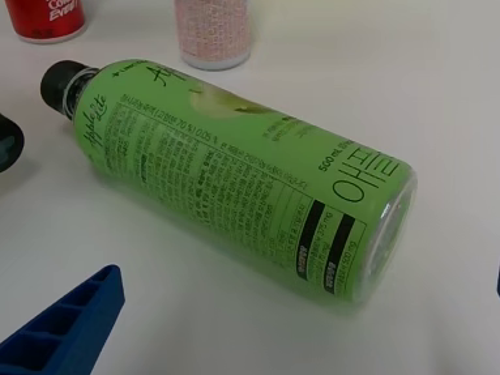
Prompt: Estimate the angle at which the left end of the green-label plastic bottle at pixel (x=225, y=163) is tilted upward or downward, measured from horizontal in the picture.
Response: up by 26°

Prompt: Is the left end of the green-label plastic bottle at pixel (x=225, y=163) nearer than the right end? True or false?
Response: false

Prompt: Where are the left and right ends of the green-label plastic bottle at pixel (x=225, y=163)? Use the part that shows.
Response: (x=44, y=75) and (x=393, y=244)

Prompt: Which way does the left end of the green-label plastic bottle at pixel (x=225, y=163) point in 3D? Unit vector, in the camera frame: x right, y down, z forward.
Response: (-0.81, -0.41, 0.41)

